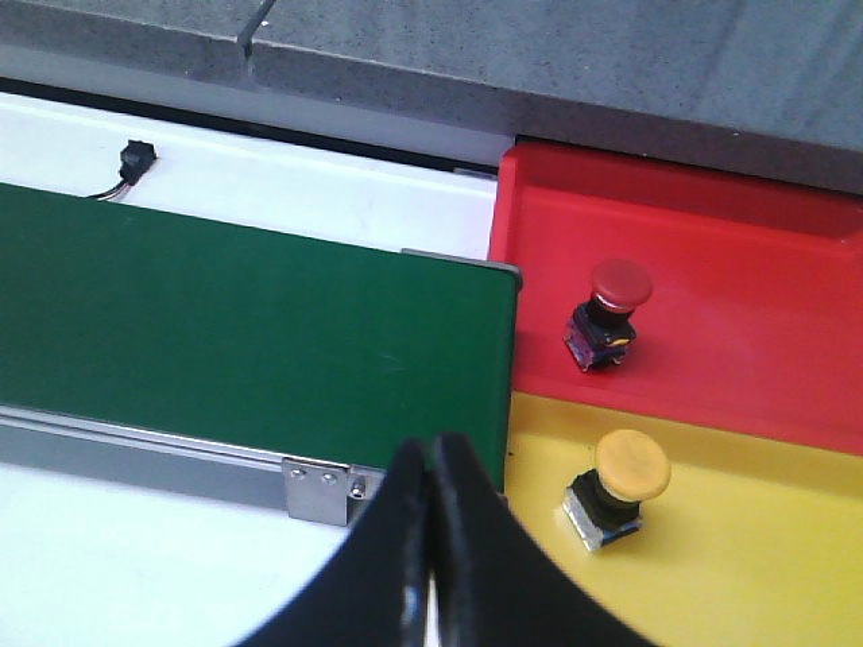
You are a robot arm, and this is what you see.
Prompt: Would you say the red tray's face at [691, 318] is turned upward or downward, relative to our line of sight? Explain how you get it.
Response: Normal (right, down, forward): x=0.10, y=-0.62, z=-0.78
Result: Up

